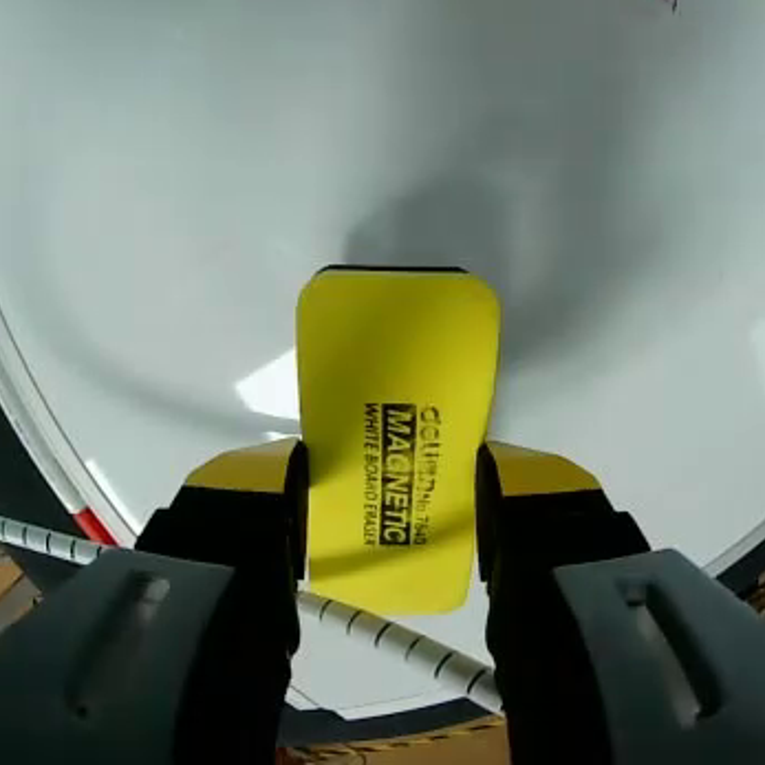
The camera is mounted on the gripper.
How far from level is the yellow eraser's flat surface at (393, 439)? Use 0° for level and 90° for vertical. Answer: 3°
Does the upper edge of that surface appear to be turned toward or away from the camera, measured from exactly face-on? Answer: toward
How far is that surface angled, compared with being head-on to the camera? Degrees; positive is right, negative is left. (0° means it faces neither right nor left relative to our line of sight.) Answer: -1
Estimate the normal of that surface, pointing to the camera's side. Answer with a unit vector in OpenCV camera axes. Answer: [-0.04, 0.31, -0.95]
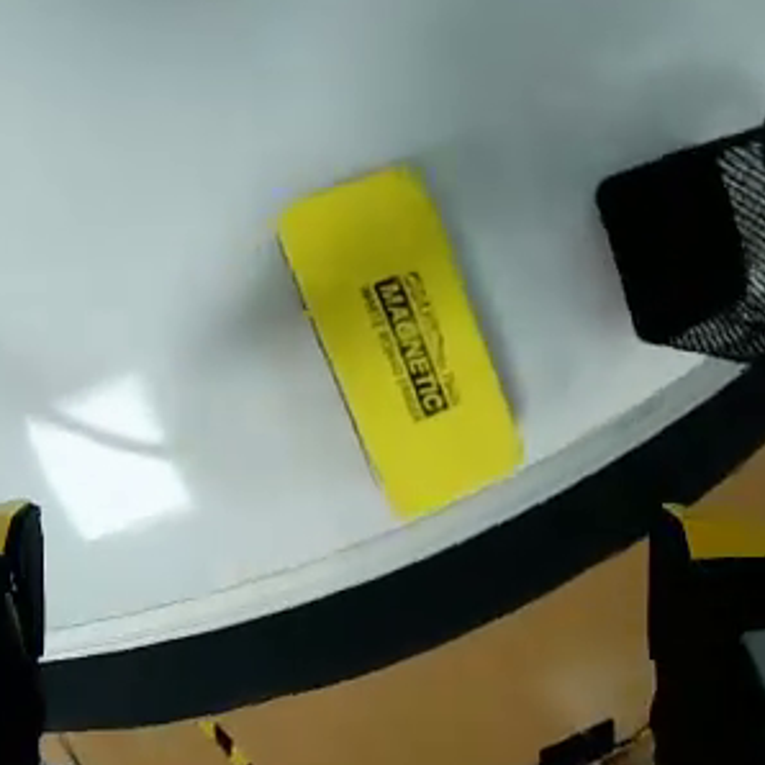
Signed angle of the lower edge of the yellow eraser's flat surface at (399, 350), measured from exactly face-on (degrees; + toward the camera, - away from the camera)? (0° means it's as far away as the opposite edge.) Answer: -7
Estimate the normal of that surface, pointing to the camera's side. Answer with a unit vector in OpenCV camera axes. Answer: [0.15, 0.18, -0.97]
